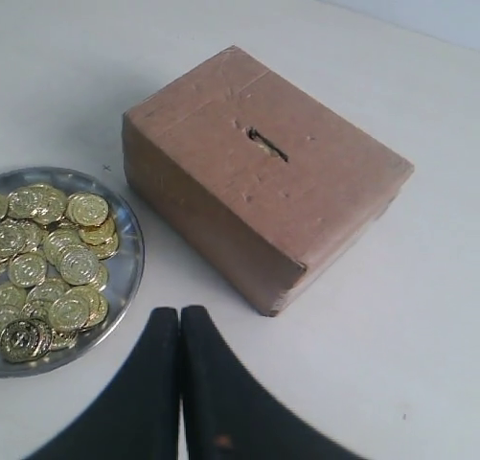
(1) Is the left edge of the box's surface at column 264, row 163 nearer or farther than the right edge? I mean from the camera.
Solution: Nearer
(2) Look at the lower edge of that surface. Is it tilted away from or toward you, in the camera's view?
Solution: Toward
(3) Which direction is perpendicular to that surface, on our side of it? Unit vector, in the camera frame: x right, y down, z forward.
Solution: (0.13, -0.51, -0.85)
